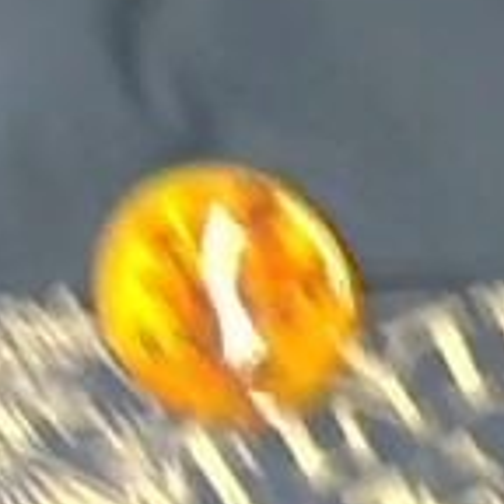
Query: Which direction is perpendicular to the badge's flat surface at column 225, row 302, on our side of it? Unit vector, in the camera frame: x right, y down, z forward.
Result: [-0.32, -0.08, -0.95]
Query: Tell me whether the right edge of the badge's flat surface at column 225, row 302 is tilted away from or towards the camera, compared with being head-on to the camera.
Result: Towards the camera
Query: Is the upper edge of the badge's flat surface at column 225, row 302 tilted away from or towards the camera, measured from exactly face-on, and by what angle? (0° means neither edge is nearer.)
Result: Away from the camera by 3 degrees
